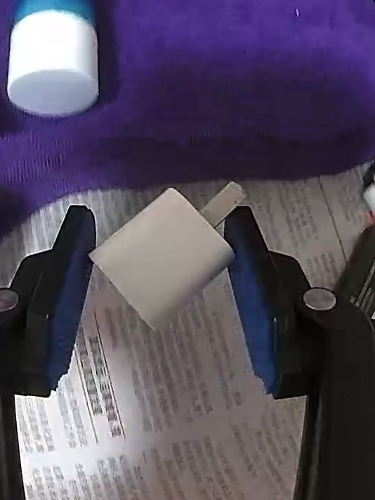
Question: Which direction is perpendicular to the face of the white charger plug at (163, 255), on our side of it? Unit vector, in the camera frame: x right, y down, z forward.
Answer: x=0.06, y=-0.15, z=-0.99

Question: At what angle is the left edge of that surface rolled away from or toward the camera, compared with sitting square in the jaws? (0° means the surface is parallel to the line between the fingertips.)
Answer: 1° away from the camera.

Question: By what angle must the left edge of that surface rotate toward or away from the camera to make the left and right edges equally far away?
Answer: 0°.

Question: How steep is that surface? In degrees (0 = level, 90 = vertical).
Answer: 11°.

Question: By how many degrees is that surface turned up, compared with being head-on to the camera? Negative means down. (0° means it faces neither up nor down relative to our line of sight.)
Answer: 8

